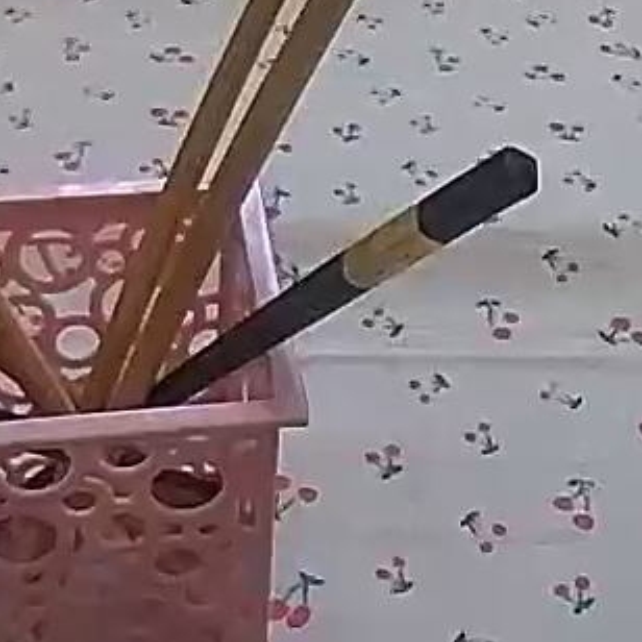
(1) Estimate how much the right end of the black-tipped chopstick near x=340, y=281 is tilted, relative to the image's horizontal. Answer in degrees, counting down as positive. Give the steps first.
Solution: Ends: right x=534, y=162; left x=150, y=404
Result: -32
